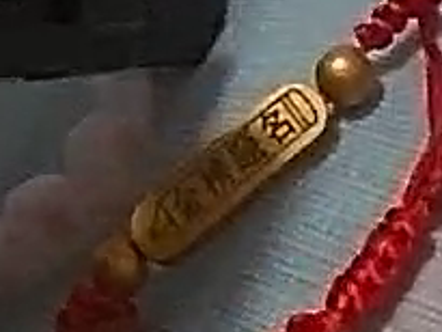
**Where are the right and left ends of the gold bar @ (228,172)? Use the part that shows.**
(322,96) and (136,250)

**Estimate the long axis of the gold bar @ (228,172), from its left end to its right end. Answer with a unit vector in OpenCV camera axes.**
x=0.79, y=-0.61, z=-0.04

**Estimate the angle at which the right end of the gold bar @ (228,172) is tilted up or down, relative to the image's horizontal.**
up by 40 degrees

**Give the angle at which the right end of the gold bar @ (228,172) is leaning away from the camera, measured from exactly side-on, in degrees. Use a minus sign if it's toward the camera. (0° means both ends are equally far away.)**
-2

